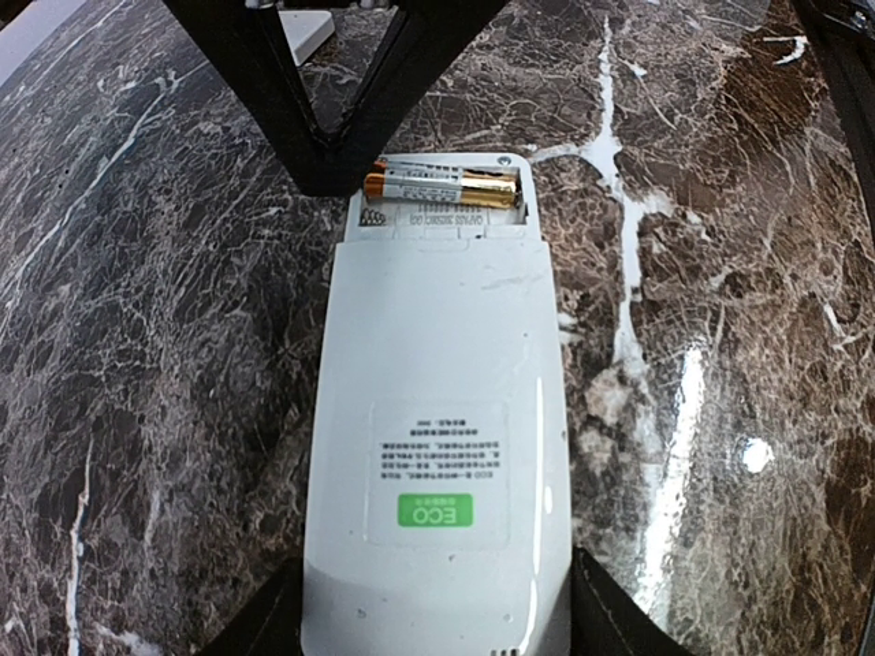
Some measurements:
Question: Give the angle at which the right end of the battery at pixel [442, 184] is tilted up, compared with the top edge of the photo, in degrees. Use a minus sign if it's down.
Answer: -5

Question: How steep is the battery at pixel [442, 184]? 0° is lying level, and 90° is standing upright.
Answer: 6°

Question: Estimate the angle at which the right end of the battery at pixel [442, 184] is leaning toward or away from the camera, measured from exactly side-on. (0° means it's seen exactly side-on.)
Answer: 4° toward the camera

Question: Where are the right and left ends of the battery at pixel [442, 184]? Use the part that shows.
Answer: [520, 193] and [364, 179]

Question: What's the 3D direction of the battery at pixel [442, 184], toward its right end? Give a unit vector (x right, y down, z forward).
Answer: x=0.99, y=0.11, z=-0.06

